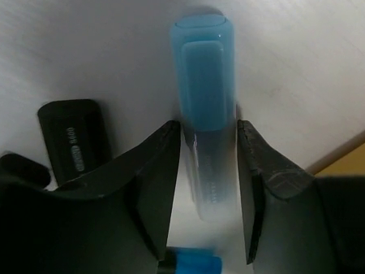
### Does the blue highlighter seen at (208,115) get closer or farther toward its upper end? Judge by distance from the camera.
closer

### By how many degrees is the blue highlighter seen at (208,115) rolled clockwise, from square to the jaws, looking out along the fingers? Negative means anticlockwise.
-2

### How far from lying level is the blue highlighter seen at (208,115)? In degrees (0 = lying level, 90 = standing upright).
1 degree

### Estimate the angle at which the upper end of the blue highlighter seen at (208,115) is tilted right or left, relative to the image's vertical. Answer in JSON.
{"direction": "left", "degrees": 5}

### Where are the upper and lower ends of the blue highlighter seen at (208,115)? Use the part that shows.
(200,15) and (217,221)

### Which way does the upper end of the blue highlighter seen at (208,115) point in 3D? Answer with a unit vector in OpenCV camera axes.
x=-0.12, y=-0.71, z=-0.69

